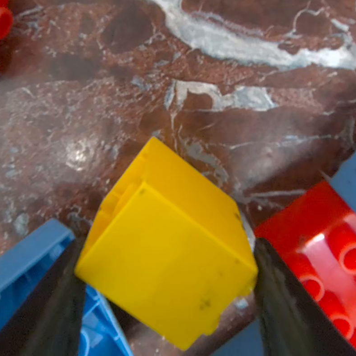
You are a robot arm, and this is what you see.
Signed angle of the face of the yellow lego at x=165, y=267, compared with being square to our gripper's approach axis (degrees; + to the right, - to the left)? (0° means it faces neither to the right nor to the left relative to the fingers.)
-2
